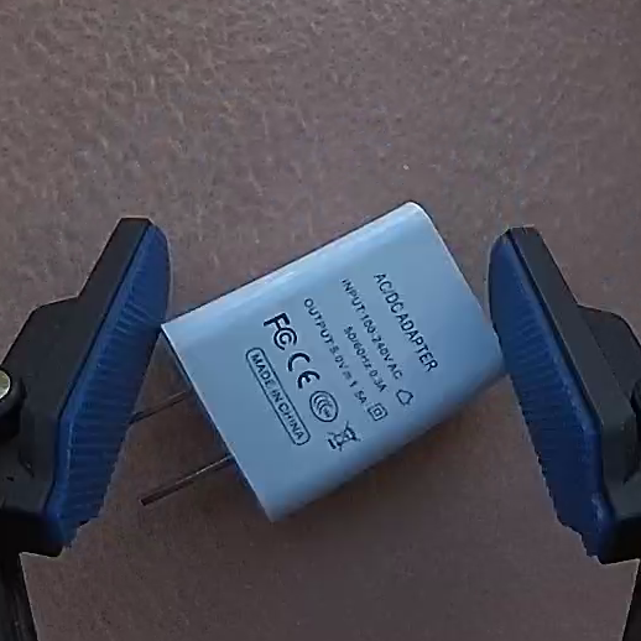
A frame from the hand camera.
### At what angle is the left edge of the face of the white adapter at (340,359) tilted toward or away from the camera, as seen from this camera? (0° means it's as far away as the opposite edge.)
13 degrees toward

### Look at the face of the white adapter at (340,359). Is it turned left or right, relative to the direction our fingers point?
Right

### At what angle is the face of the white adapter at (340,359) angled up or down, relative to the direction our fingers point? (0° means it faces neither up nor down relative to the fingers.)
43 degrees up

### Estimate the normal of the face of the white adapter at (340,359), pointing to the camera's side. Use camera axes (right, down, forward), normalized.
x=0.20, y=-0.11, z=-0.97

